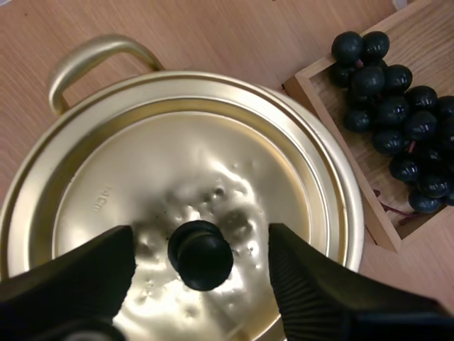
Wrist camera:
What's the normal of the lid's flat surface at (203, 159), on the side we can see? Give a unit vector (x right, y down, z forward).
[0.18, 0.02, -0.98]

